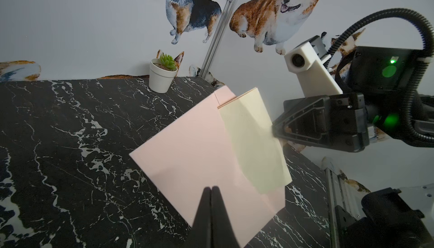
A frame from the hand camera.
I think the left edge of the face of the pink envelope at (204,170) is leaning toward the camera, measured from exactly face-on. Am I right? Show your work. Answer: Normal (right, down, forward): x=0.45, y=0.03, z=-0.89
Result: yes
